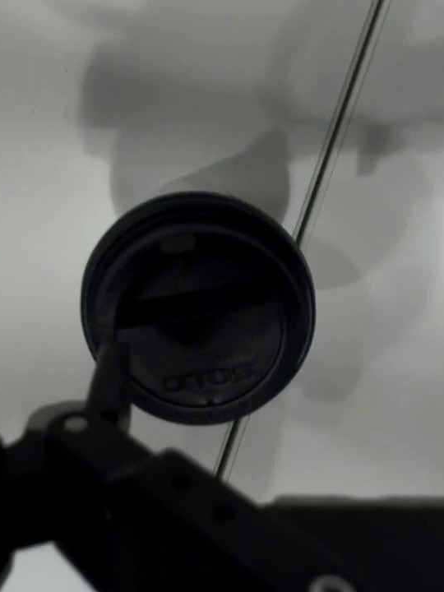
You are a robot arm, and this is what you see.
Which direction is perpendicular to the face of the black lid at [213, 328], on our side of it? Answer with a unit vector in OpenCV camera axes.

[0.05, 0.30, -0.95]

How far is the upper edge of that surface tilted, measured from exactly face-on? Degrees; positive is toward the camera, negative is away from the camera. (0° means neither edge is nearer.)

21

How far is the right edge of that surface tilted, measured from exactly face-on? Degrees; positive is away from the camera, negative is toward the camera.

2

